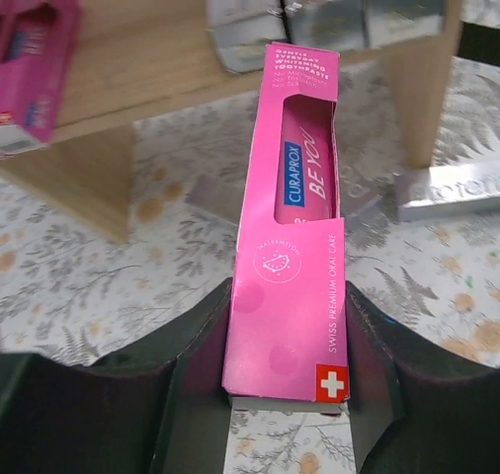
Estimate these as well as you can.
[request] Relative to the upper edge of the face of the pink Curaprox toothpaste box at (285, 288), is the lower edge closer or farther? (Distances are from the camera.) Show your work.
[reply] Normal (right, down, forward): (-0.02, -0.50, -0.87)
Result: Closer
